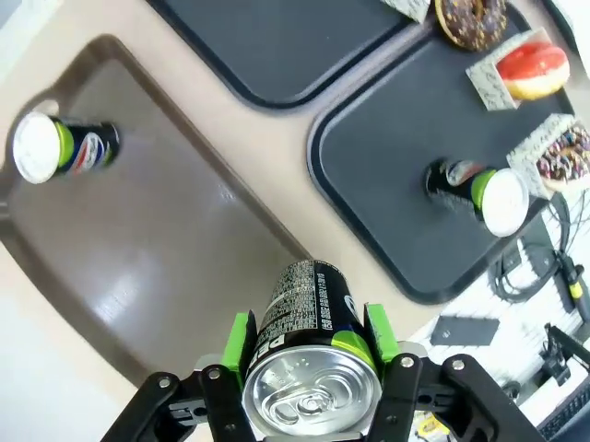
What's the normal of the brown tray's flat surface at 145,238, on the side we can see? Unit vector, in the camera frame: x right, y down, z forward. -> [0.06, 0.25, -0.97]
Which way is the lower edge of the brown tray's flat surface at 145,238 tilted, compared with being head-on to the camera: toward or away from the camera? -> Away from the camera
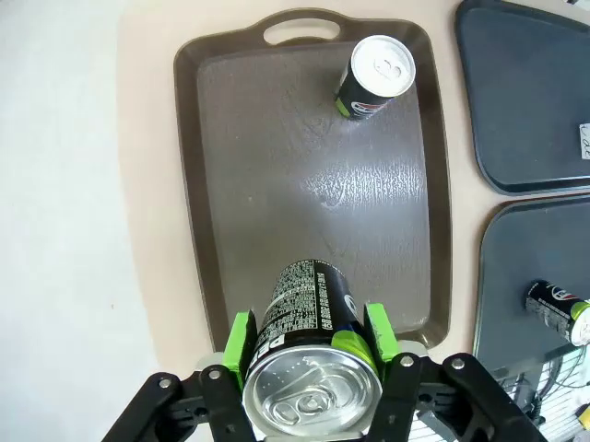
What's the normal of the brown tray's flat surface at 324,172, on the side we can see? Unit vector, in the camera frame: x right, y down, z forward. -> [-0.01, 0.15, -0.99]
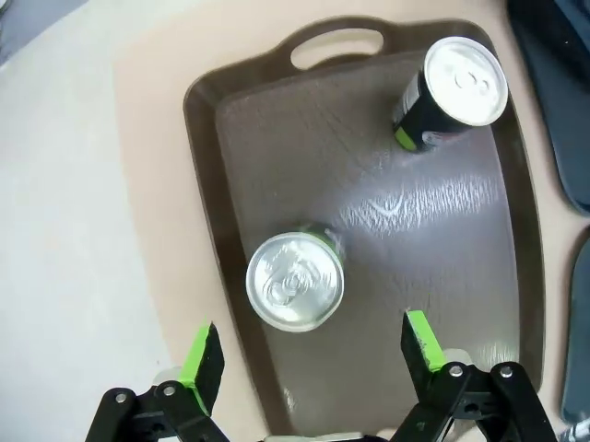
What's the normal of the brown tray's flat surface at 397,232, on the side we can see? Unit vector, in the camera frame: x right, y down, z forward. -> [-0.12, 0.07, -0.99]
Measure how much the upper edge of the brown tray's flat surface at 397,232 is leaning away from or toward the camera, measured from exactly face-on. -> 6 degrees toward the camera
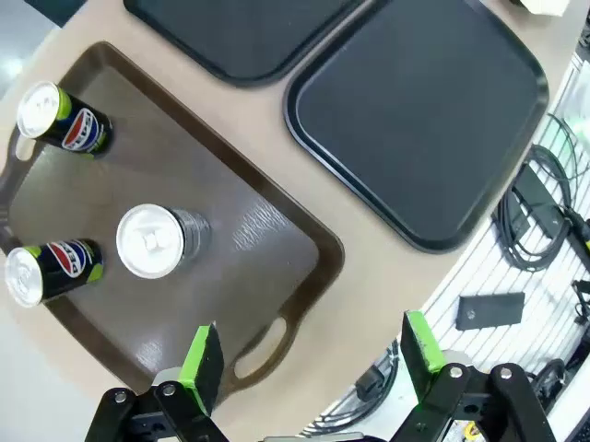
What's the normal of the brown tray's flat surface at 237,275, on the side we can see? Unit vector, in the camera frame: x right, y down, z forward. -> [0.05, 0.03, -1.00]
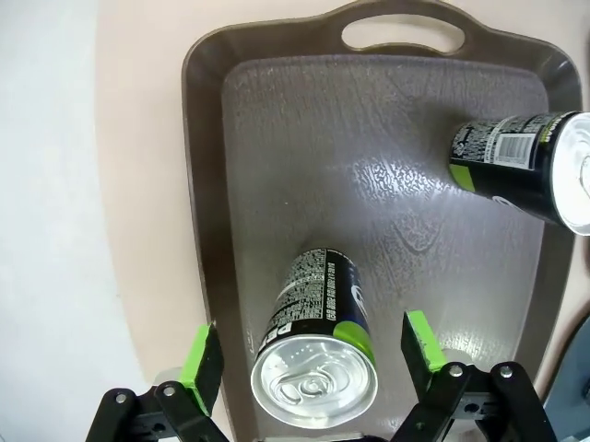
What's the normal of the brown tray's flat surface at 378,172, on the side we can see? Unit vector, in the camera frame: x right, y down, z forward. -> [-0.07, 0.24, -0.97]
